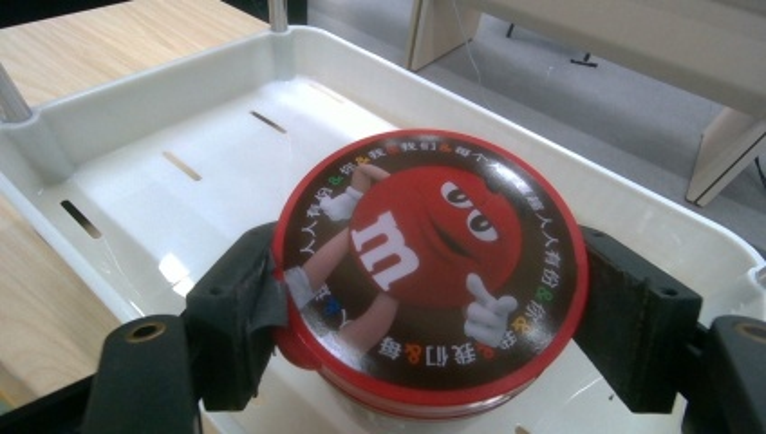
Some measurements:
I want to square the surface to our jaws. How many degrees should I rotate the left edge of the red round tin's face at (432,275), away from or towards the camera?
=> 0 deg.
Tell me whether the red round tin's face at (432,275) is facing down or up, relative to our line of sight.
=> Up.
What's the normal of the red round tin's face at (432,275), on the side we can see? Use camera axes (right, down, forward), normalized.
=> (0.00, -0.53, -0.85)
